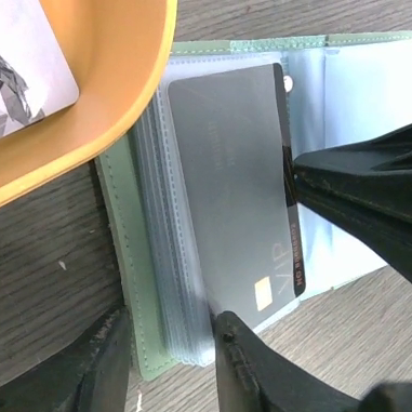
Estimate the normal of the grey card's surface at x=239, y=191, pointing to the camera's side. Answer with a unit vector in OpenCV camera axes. x=0.68, y=0.05, z=-0.73
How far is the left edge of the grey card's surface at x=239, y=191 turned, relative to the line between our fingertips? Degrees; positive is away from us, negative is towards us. -40
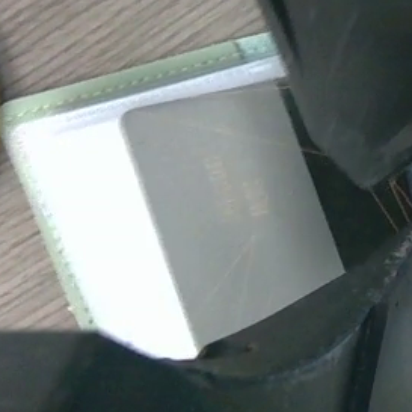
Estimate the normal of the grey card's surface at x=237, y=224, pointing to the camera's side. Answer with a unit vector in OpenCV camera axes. x=-0.31, y=0.30, z=-0.90
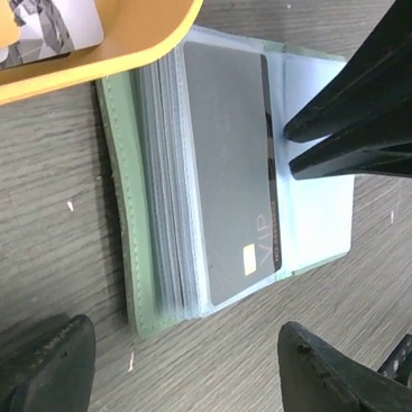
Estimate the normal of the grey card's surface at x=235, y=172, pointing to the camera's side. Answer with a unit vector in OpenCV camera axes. x=0.78, y=-0.03, z=-0.62
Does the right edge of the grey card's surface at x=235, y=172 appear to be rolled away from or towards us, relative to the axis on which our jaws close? away from us
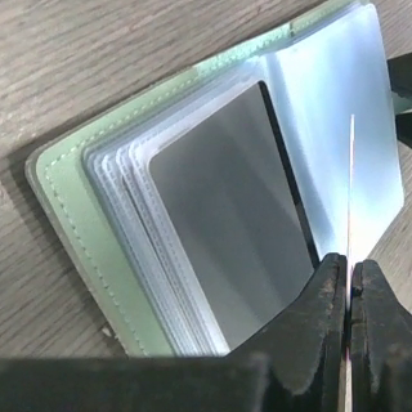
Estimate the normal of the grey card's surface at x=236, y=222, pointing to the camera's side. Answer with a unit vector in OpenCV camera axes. x=0.68, y=0.09, z=-0.73
